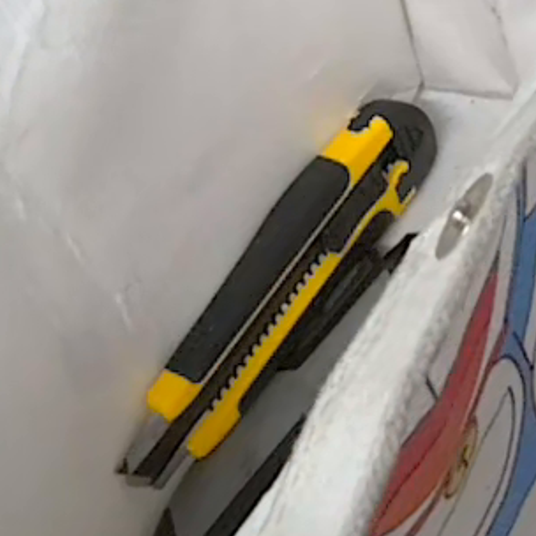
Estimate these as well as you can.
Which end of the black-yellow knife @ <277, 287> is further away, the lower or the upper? the upper end
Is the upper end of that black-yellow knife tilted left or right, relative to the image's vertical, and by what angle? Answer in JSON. {"direction": "right", "degrees": 38}
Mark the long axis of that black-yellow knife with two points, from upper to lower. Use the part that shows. <416, 106> and <129, 479>
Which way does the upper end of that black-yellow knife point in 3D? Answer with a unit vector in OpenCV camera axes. [0.60, -0.72, 0.36]
